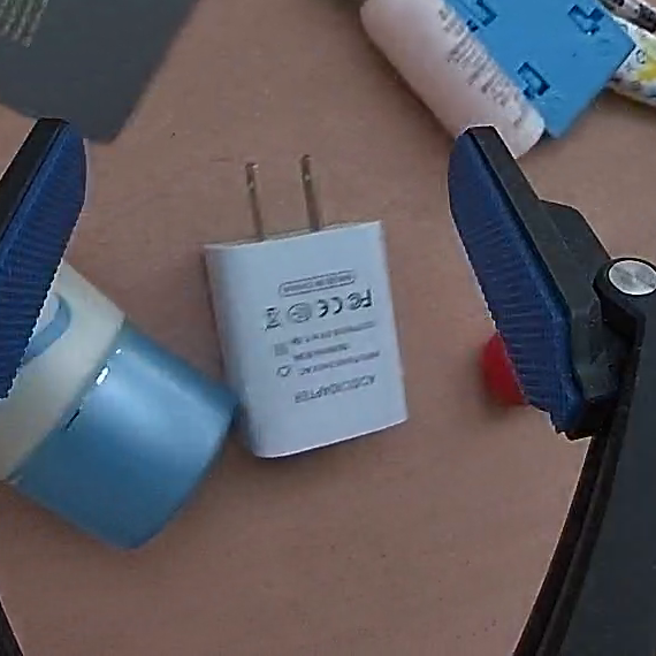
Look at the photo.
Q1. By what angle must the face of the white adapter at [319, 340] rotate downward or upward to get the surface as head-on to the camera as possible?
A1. turn it 9 deg up

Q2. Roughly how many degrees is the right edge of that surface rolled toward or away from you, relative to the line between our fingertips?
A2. 15 deg away

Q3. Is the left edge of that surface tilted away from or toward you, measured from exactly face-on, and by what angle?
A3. 20 deg toward

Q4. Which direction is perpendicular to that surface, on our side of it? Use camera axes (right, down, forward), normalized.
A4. x=0.35, y=0.12, z=-0.93

